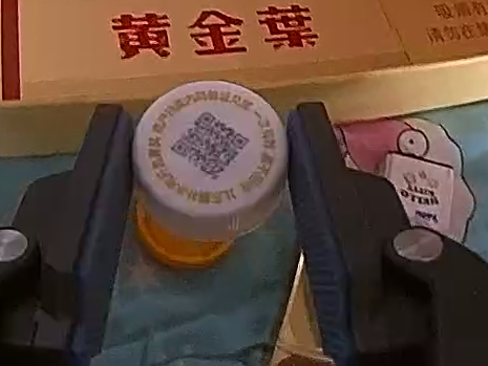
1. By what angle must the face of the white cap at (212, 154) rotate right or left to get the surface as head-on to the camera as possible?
turn it left by 3°
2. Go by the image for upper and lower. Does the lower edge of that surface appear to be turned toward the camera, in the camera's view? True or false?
true
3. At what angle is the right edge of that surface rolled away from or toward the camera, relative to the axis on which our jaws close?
away by 2°
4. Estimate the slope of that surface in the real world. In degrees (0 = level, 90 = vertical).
11°
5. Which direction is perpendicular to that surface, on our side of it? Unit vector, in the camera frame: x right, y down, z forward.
(0.10, -0.29, -0.95)
